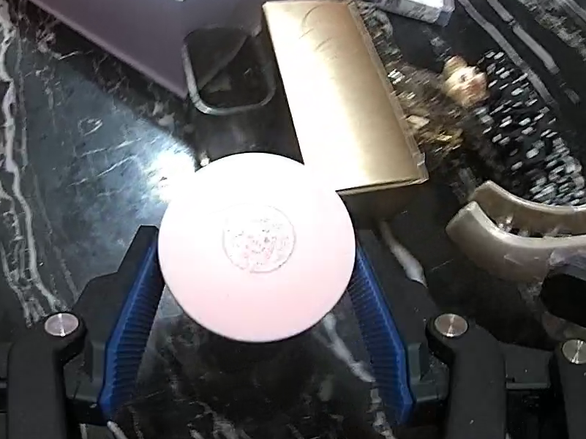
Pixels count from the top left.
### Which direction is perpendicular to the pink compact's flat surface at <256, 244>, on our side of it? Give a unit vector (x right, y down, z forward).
x=0.12, y=-0.30, z=-0.95

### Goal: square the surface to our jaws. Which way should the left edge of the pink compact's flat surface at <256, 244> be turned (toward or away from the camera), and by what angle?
turn it away from the camera by 1°

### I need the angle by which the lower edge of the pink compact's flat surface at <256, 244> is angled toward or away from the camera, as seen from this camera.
toward the camera by 14°

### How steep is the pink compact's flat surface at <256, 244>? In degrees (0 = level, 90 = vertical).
6°

